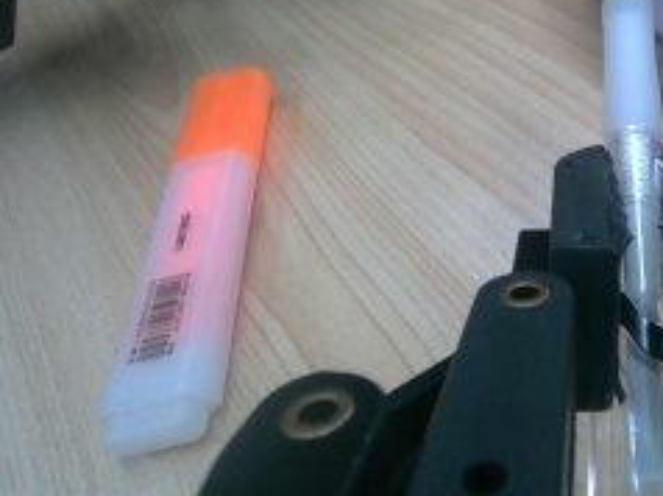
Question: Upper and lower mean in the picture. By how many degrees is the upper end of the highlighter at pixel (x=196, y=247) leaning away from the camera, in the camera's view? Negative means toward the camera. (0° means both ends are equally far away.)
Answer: 36

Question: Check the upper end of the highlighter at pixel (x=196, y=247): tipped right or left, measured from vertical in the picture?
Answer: Right.

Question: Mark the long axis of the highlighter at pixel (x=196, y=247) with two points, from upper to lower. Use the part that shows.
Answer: (x=238, y=65) and (x=147, y=454)

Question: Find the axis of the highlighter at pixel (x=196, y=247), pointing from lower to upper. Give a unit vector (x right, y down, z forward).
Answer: (0.03, -0.83, 0.56)

